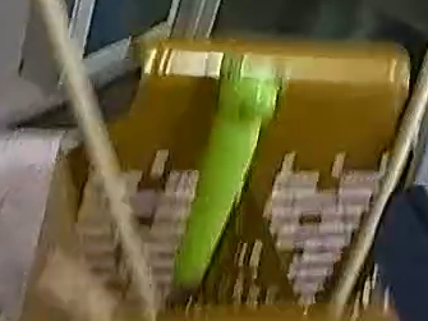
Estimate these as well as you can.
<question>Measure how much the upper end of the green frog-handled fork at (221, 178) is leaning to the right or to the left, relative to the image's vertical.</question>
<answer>18° to the right</answer>
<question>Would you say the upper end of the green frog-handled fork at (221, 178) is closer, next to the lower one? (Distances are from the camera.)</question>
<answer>yes</answer>
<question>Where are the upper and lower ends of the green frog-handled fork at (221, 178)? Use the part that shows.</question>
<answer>(258, 62) and (182, 293)</answer>
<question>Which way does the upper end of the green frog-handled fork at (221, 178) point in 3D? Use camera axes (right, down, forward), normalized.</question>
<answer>(0.27, -0.85, -0.45)</answer>
